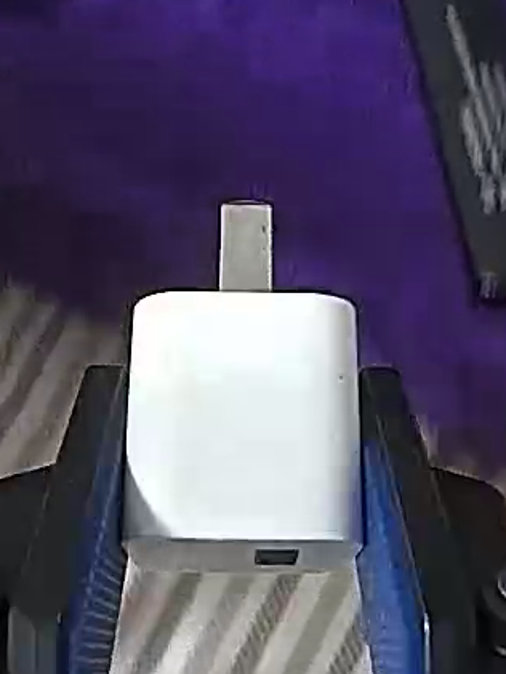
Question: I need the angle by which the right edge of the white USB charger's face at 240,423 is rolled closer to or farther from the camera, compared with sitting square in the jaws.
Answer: 1 degree farther from the camera

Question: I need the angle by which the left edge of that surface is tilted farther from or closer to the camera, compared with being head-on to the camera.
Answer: 1 degree closer to the camera

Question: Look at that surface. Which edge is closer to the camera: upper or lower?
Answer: the lower edge

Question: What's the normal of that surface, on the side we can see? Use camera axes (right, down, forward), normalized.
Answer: [0.02, -0.33, -0.94]

